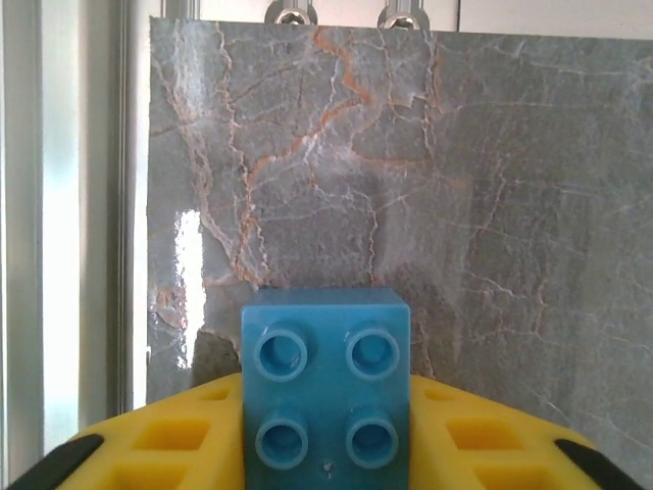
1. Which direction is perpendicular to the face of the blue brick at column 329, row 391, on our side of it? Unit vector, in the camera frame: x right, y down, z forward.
x=0.03, y=0.01, z=-1.00
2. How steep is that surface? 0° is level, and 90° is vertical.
2 degrees
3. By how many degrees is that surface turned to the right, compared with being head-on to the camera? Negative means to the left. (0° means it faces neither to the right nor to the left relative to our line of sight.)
2
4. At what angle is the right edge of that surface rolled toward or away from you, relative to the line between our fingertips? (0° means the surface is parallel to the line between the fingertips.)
2 degrees away
